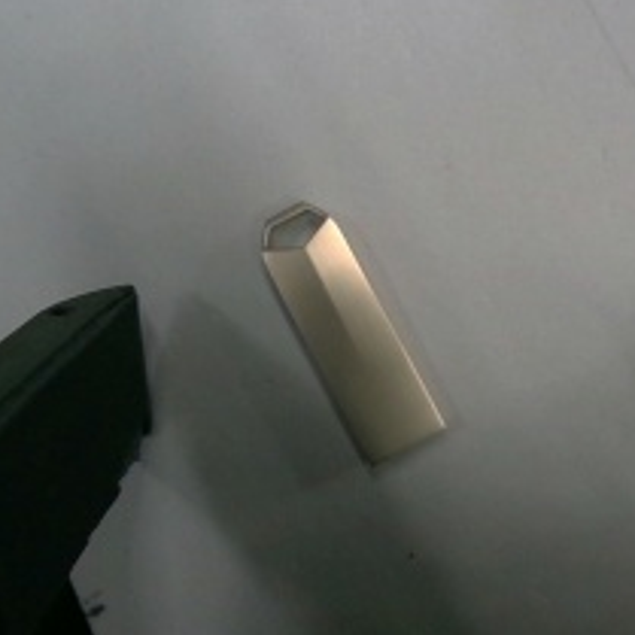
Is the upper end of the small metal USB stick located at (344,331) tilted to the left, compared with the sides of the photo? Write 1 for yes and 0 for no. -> 1
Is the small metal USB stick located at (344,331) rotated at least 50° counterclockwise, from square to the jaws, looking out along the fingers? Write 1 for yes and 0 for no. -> 0
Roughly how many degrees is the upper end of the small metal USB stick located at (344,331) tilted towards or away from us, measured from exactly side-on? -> 0°.
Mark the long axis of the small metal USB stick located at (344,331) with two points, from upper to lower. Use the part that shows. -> (282,211) and (407,451)
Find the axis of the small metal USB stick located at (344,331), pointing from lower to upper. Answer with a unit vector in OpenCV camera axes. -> (-0.46, -0.89, 0.03)
